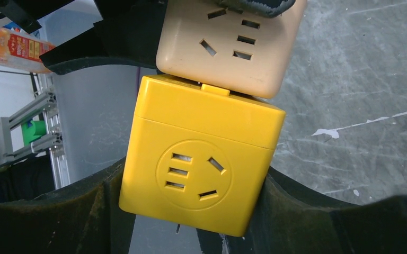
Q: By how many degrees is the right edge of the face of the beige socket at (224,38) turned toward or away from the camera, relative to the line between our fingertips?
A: toward by 3 degrees
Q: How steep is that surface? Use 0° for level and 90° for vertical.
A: 29 degrees
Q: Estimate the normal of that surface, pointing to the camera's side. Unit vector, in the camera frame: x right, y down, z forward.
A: x=-0.05, y=0.19, z=-0.98
